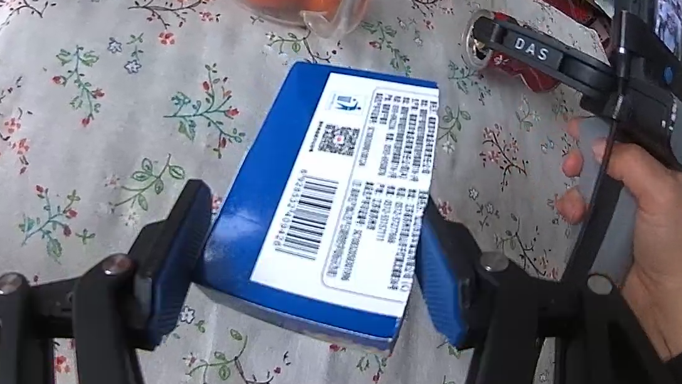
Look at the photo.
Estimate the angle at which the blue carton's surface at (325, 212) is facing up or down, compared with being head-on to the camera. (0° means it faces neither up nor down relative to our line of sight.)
up by 26°
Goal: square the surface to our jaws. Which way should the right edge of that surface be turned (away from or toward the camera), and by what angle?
turn it away from the camera by 5°
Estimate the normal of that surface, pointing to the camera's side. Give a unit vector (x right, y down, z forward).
x=0.00, y=-0.48, z=-0.88
